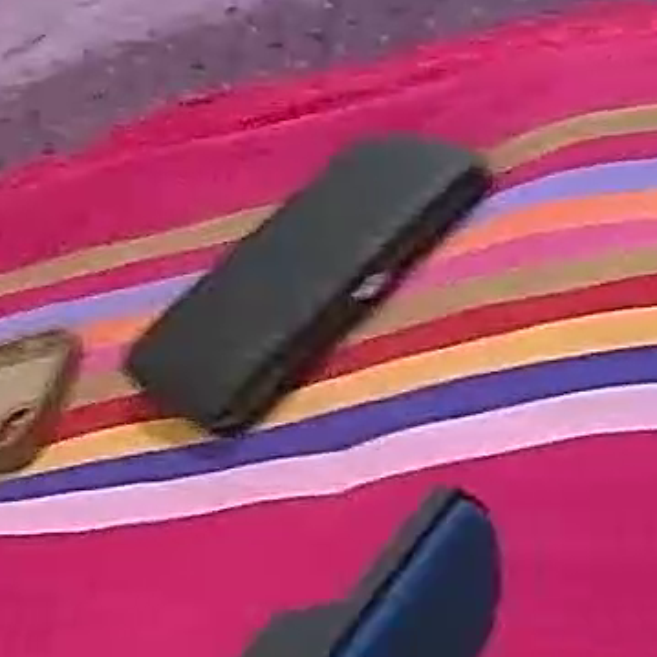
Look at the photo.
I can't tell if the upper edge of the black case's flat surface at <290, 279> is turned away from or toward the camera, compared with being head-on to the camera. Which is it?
Away.
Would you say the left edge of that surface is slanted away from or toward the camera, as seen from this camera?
Away.
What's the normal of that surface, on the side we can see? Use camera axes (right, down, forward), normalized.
(-0.43, -0.72, -0.54)
